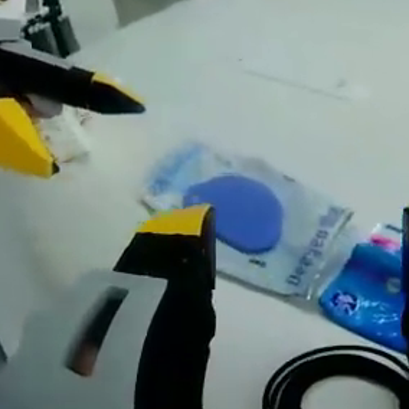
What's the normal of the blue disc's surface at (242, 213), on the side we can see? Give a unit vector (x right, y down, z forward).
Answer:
x=-0.29, y=-0.55, z=-0.78
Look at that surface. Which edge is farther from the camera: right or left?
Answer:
The left edge
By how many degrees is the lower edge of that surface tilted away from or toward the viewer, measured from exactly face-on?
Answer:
32 deg toward the viewer
